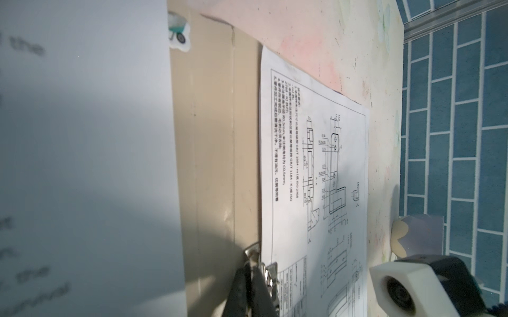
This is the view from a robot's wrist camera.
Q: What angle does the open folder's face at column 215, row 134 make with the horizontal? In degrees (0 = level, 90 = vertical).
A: 2 deg.
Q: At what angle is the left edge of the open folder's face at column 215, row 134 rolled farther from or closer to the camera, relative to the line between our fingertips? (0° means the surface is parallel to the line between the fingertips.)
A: 40 deg closer to the camera.
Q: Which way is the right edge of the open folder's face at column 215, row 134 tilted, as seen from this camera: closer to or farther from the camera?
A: Farther from the camera.
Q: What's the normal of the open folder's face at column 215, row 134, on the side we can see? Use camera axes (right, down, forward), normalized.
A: [0.68, -0.04, -0.73]
